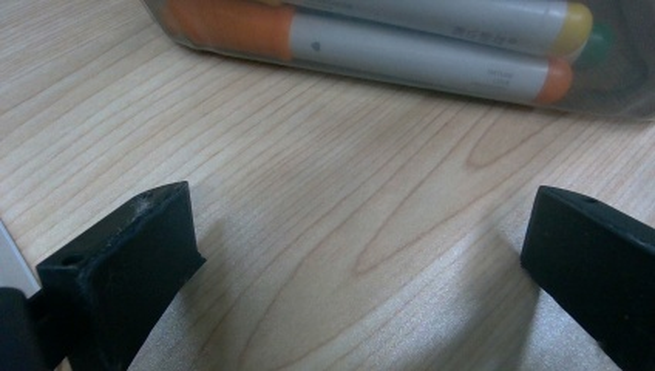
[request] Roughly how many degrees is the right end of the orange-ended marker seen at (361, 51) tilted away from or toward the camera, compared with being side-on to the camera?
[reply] 0°
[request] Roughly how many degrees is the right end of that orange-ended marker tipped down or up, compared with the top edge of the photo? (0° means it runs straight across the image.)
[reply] 10° down
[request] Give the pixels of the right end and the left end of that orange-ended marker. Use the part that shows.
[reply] (568, 87) and (161, 17)
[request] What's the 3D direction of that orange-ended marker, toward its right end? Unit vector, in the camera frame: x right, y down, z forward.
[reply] (0.98, 0.18, -0.03)
